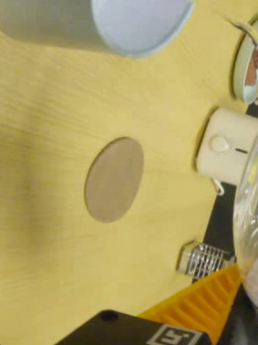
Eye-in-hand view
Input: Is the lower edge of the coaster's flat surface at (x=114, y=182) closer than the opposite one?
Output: no
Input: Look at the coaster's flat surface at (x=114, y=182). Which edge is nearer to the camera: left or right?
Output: the left edge
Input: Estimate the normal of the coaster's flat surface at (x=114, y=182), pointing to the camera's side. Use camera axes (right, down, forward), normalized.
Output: (0.80, 0.32, -0.51)
